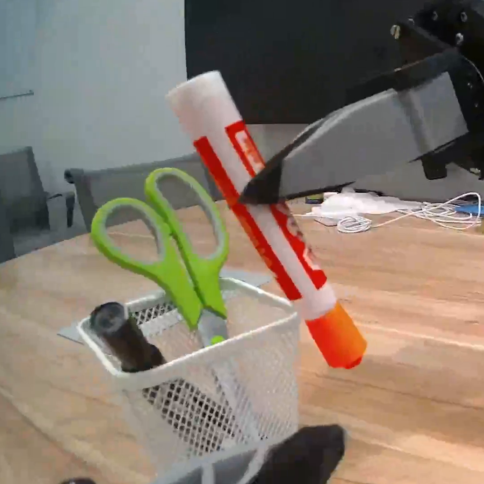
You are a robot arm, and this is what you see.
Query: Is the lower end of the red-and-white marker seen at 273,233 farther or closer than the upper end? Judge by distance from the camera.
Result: farther
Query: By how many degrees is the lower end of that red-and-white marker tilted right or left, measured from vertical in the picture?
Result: right by 31 degrees
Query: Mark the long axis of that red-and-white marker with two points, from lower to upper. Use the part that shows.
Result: 357,364 and 186,81
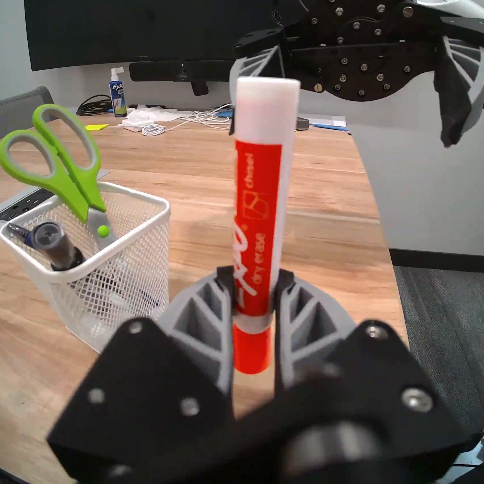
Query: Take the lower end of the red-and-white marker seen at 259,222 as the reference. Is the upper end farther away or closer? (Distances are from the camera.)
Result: closer
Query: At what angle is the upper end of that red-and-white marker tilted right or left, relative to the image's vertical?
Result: right by 4 degrees
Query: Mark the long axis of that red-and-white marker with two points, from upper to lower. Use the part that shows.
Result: 269,77 and 248,373
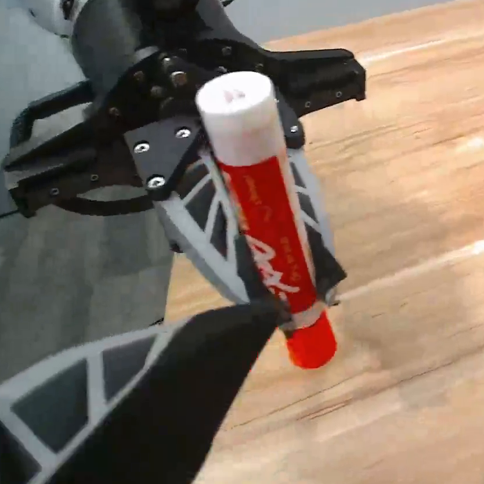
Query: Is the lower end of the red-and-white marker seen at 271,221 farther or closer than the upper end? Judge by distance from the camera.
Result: farther
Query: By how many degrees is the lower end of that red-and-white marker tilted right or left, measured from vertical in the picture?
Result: right by 18 degrees
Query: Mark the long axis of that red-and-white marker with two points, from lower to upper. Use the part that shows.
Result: 321,366 and 223,74
